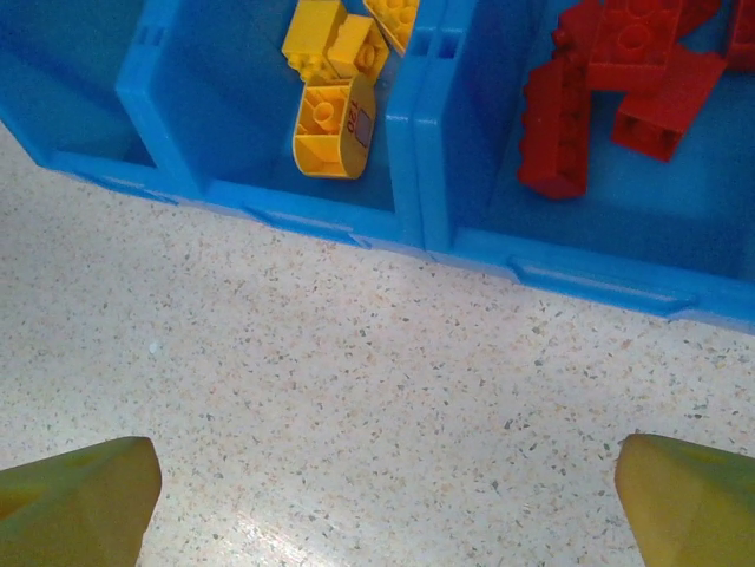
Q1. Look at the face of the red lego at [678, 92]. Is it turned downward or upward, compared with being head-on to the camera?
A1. Upward

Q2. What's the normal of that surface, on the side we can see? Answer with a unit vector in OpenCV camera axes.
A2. [-0.30, -0.18, -0.94]

